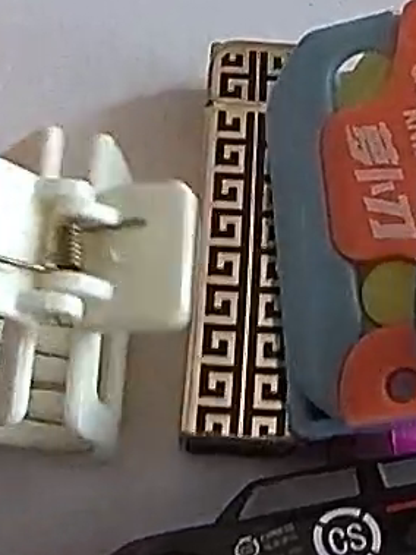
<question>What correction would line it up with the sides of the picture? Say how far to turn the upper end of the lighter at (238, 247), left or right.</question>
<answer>0°</answer>
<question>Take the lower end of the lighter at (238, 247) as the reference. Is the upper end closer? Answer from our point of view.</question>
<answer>No</answer>
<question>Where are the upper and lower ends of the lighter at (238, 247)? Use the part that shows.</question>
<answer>(236, 40) and (235, 454)</answer>
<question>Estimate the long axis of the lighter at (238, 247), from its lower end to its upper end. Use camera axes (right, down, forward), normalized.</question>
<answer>x=0.02, y=-0.94, z=0.34</answer>
